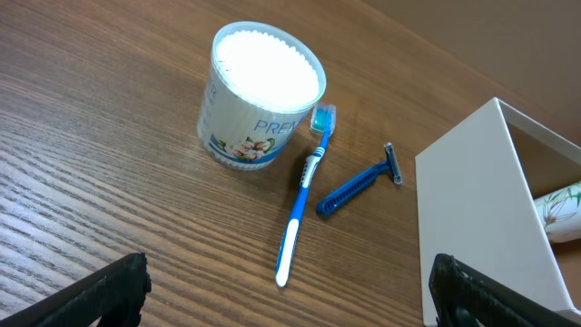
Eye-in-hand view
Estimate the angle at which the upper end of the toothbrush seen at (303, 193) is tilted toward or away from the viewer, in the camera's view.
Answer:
38° away from the viewer
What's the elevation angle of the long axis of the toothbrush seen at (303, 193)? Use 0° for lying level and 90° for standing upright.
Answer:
1°
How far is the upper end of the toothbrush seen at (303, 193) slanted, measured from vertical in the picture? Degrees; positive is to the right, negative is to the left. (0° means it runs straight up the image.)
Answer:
17
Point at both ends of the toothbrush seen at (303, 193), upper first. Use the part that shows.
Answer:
(331, 104) and (275, 285)
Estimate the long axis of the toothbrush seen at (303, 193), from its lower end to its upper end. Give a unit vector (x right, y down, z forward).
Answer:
x=0.27, y=-0.73, z=0.62
